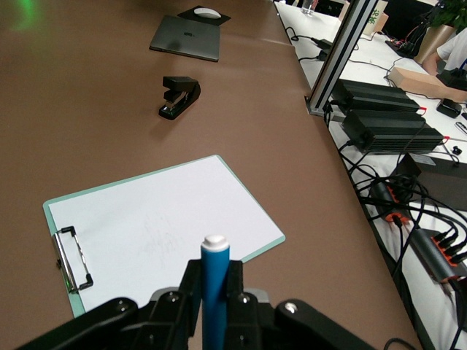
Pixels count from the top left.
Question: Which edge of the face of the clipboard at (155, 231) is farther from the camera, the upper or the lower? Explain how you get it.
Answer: Normal (right, down, forward): (0.22, -0.70, -0.68)
Result: Upper

